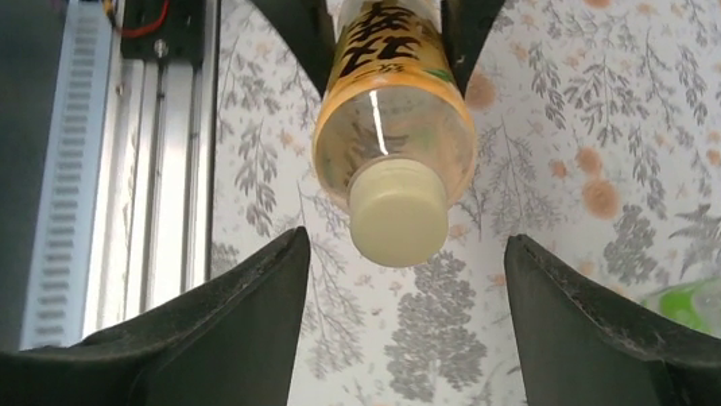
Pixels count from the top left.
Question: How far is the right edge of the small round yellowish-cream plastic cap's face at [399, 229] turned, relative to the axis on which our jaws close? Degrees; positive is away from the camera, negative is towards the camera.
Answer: 4

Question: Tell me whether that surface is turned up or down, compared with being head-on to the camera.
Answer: Down.

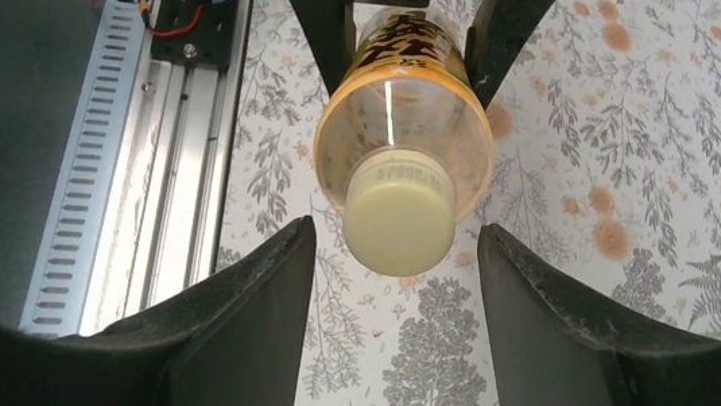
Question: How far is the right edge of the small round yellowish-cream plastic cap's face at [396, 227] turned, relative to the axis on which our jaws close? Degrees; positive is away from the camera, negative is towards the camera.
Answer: 1

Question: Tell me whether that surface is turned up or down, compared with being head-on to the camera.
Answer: Down.

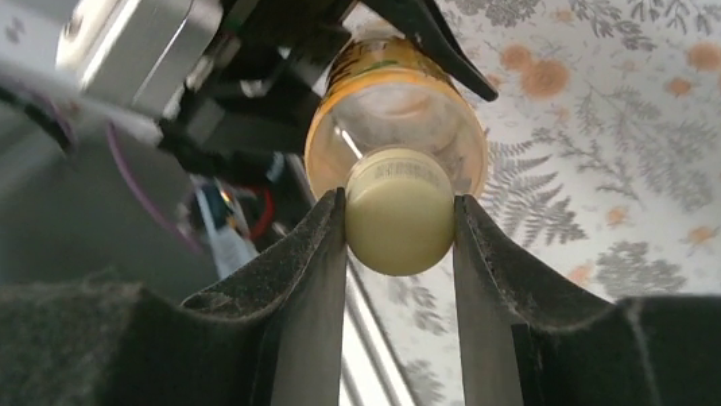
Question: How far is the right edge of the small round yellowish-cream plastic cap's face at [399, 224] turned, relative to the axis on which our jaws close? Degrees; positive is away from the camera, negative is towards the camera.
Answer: 4

